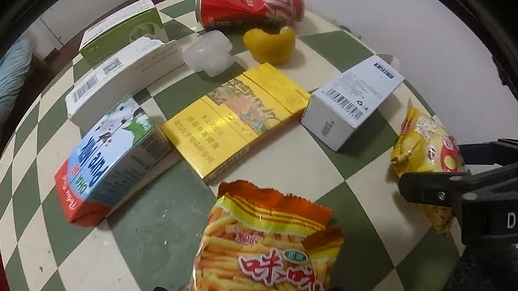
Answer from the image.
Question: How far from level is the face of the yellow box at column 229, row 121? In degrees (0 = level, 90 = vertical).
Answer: 1°

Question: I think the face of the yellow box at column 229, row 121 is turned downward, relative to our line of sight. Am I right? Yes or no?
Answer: No

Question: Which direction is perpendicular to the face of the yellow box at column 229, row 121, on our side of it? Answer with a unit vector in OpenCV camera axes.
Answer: (0.06, -0.47, -0.88)

